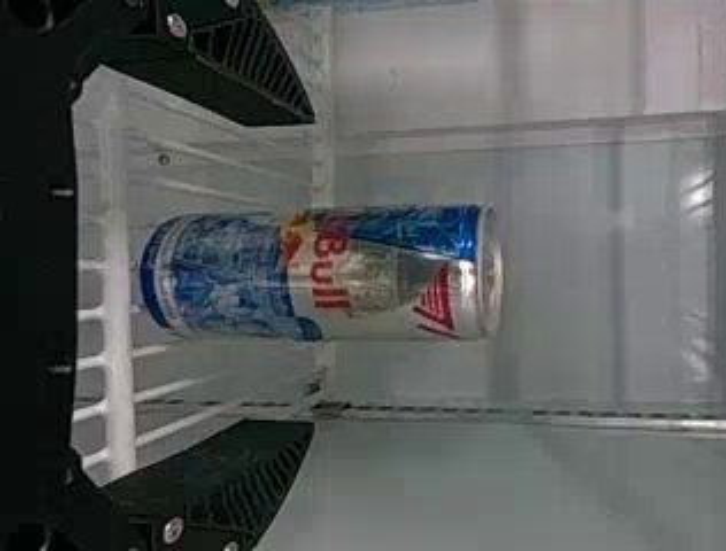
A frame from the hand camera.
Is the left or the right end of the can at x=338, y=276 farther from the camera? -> Left.
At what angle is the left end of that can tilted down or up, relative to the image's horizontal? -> Down by 3 deg.
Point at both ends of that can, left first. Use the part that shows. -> x=141, y=285 and x=502, y=268
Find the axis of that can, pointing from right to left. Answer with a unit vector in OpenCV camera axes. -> x=-0.91, y=0.04, z=0.42
